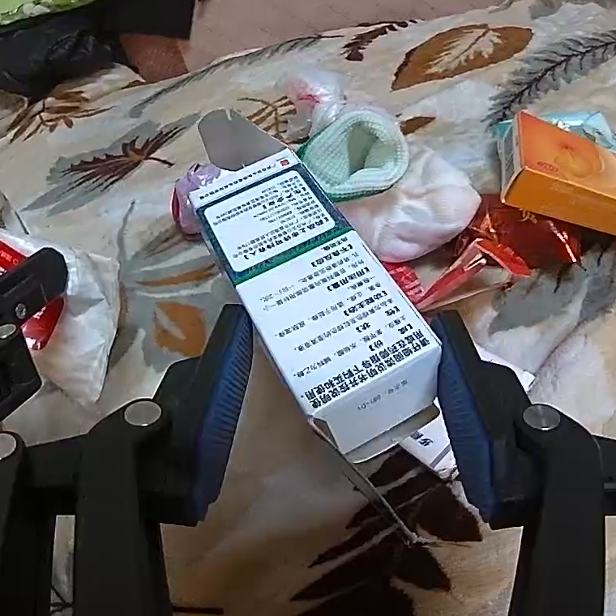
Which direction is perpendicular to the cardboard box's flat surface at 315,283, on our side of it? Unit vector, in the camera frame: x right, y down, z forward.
(-0.06, -0.47, -0.88)
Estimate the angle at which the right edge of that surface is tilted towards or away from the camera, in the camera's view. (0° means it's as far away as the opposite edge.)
3 deg towards
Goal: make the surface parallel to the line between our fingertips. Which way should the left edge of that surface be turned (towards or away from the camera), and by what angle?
turn it 1 deg towards the camera
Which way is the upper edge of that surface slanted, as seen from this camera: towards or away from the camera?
away
